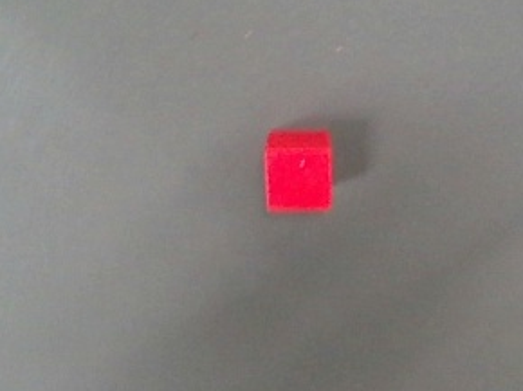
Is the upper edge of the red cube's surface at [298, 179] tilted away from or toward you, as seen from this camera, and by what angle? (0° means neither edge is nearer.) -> toward by 17°
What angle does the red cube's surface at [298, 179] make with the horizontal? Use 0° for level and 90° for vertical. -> 3°
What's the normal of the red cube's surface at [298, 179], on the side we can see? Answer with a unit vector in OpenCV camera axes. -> [-0.03, 0.31, -0.95]
